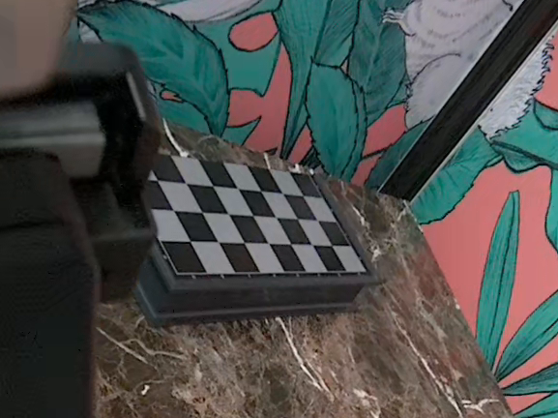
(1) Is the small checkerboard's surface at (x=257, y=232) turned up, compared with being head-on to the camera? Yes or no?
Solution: Yes
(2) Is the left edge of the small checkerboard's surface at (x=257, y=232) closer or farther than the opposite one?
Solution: Closer
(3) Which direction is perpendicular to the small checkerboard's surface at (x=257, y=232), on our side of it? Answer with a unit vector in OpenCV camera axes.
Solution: (0.54, -0.69, -0.48)
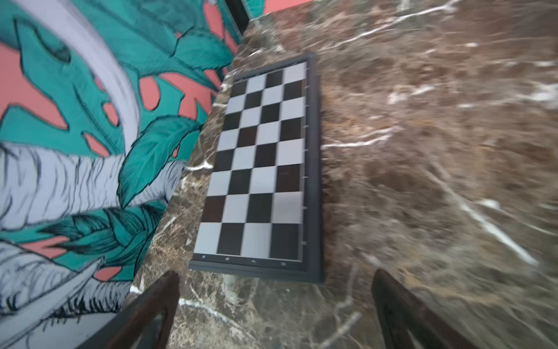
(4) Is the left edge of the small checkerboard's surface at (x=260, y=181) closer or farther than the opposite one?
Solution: Farther
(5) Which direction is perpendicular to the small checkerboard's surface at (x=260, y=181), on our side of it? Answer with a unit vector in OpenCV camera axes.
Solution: (-0.34, -0.42, -0.84)
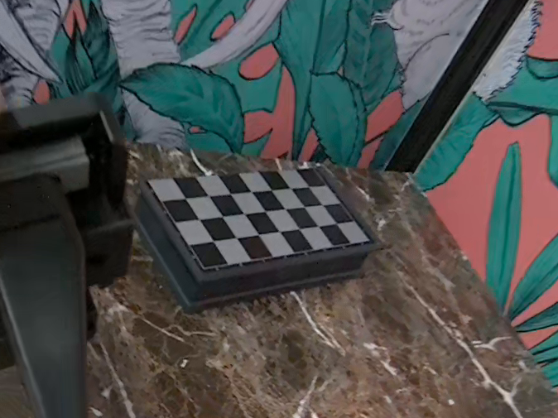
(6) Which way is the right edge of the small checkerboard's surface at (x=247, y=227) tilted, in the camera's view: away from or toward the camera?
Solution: Away
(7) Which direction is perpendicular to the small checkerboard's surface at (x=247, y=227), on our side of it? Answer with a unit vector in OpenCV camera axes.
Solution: (0.42, -0.76, -0.50)
